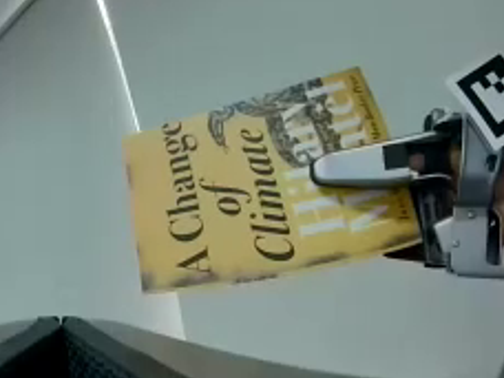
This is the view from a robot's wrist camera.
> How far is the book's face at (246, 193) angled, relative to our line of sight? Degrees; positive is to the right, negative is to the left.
-8
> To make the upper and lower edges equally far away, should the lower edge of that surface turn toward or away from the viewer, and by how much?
Turn it 10 degrees away from the viewer.
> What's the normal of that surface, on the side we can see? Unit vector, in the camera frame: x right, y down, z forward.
(-0.12, -0.19, -0.98)
